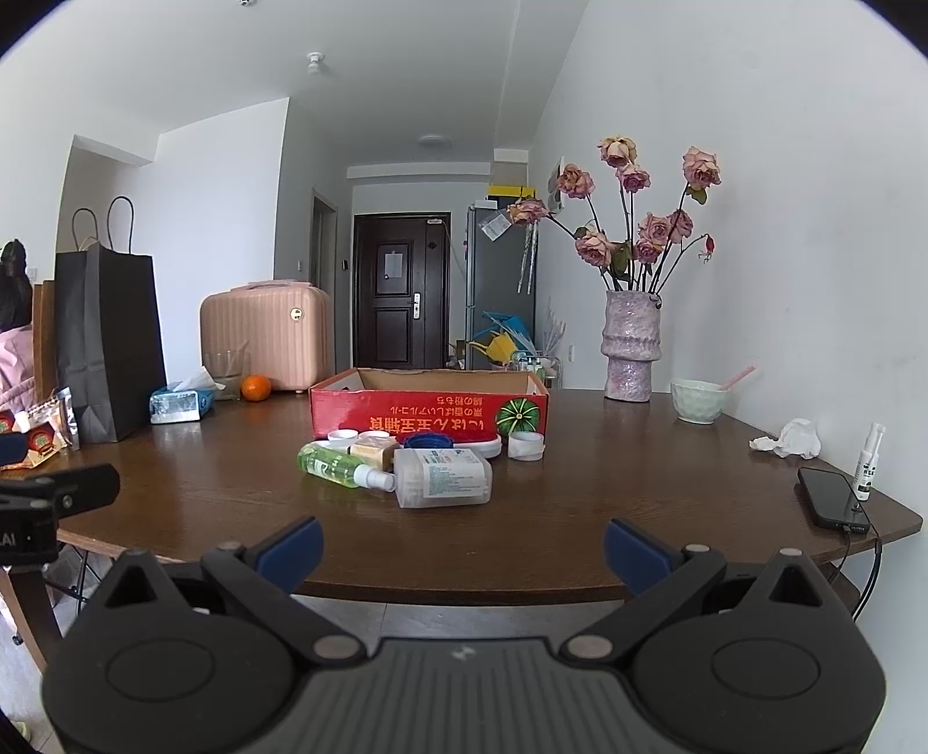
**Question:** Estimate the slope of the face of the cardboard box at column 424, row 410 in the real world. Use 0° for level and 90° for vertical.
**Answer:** 89°

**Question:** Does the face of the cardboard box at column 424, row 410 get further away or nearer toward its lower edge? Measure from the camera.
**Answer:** further away

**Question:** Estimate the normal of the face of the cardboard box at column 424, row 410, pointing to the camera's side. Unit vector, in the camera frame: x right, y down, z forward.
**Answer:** (-0.02, 0.18, -0.98)

